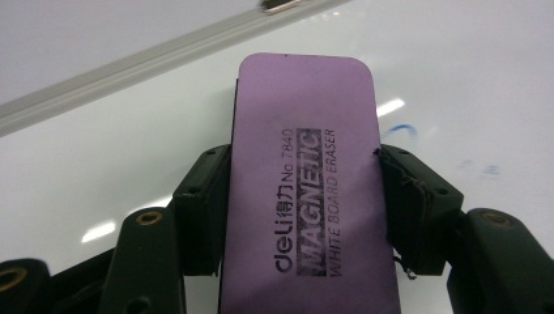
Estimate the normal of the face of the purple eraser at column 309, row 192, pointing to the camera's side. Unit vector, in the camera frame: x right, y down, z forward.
x=0.05, y=-0.36, z=-0.93
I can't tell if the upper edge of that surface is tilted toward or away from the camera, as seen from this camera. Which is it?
Away from the camera
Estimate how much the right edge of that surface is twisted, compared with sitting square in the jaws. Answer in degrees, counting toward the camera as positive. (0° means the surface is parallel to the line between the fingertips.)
-3
